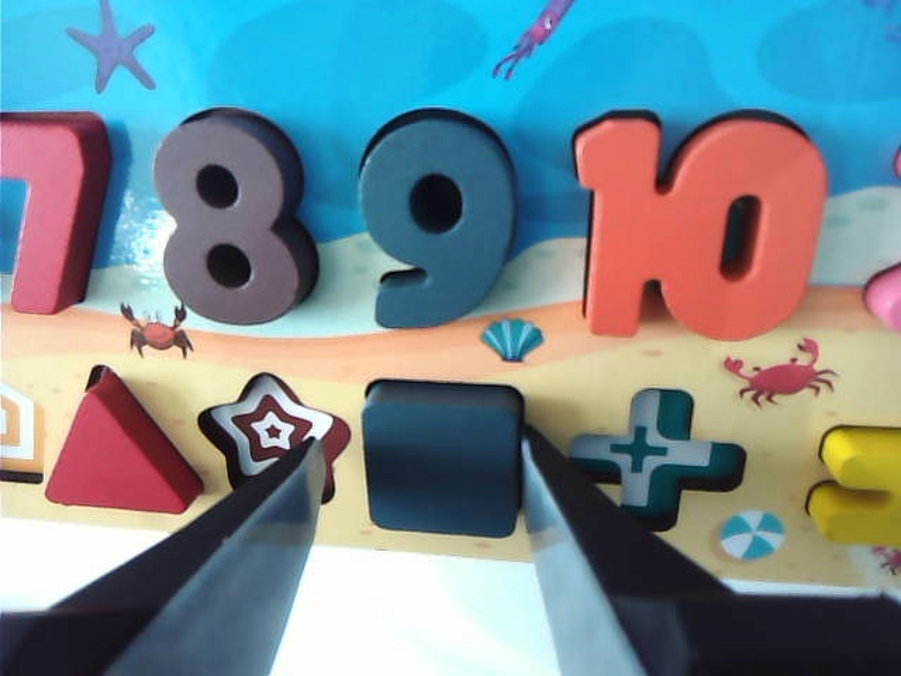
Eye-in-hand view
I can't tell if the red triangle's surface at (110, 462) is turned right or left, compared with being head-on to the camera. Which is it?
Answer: Left.
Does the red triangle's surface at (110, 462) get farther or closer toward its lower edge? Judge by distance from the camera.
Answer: Farther.
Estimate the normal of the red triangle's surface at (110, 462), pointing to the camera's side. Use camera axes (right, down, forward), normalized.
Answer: (-0.13, 0.36, -0.93)
